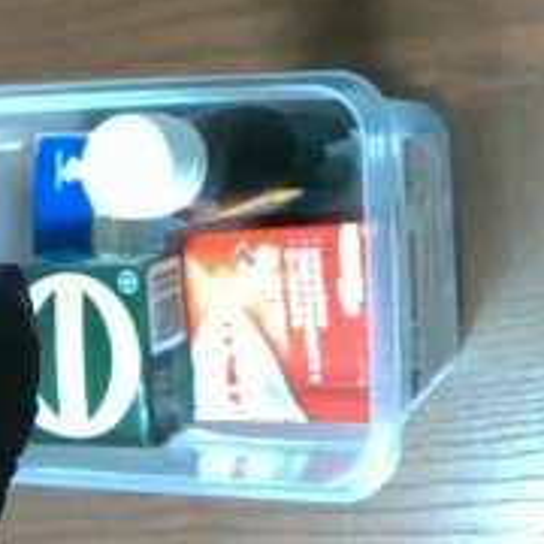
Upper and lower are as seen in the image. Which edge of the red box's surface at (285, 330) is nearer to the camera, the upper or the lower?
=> Upper.
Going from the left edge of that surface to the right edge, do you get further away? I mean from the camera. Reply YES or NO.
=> NO
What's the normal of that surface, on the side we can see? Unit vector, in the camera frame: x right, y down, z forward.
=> [-0.48, 0.21, -0.85]
